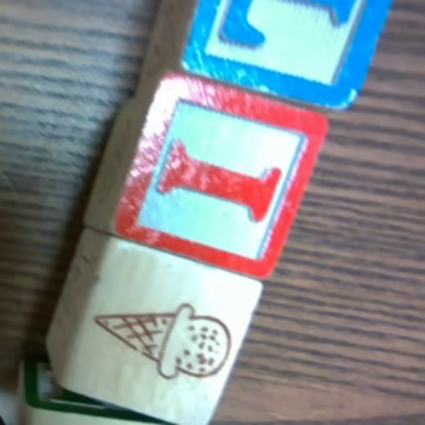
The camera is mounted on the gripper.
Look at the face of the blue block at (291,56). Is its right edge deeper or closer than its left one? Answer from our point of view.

Deeper

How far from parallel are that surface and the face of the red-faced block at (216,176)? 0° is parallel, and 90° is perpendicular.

1 degree

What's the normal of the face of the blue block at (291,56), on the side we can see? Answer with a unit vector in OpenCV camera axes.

(0.36, 0.02, -0.93)

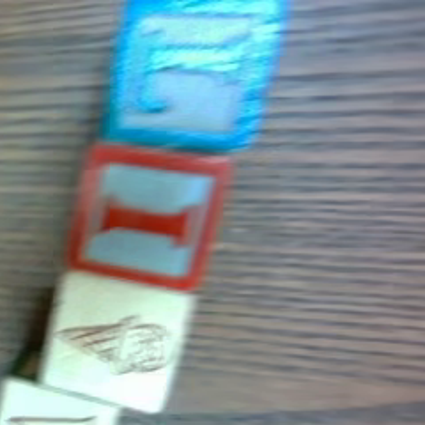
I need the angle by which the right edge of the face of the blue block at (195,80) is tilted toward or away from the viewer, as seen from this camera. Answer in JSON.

{"direction": "away", "degrees": 4}

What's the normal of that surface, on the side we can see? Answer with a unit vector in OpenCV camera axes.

(0.10, 0.10, -0.99)

